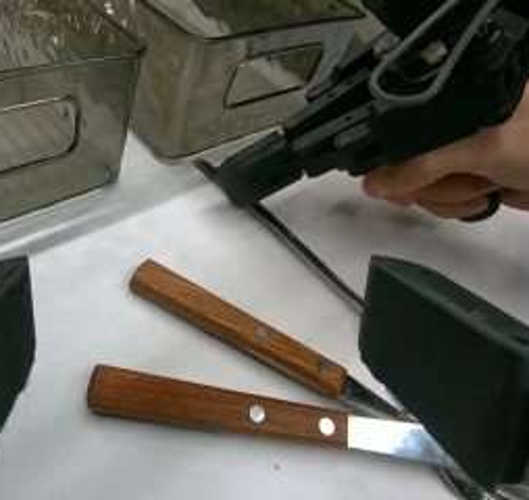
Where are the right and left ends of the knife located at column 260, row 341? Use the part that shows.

column 408, row 425 and column 136, row 269

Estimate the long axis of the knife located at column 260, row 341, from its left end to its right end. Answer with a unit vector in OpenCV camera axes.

(0.88, 0.48, -0.01)

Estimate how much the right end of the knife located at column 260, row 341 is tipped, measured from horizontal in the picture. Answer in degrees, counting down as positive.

30

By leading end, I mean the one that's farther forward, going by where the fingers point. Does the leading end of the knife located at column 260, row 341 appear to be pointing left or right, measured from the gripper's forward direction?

Left

